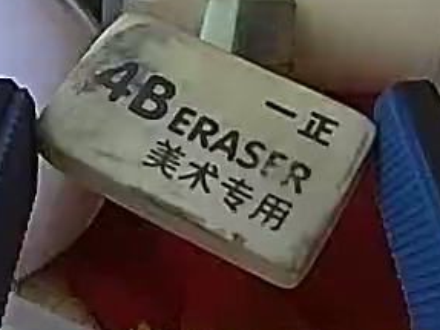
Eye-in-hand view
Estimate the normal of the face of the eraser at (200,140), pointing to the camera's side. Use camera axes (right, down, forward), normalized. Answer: (-0.02, -0.38, -0.93)
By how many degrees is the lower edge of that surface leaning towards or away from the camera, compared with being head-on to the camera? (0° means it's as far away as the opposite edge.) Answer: 24° towards
